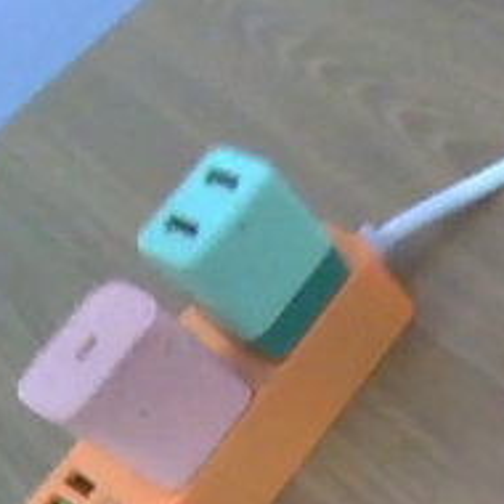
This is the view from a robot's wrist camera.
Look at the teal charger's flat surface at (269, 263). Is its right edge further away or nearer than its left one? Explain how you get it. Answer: Normal (right, down, forward): (0.60, 0.27, -0.75)
Result: Further away.
